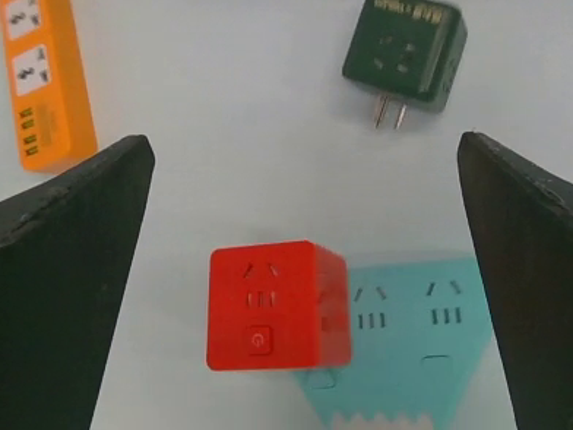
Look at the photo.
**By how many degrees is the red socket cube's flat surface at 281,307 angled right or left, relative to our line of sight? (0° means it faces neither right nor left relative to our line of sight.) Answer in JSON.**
{"direction": "left", "degrees": 21}

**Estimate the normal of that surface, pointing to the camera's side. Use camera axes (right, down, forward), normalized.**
[-0.35, -0.19, -0.92]

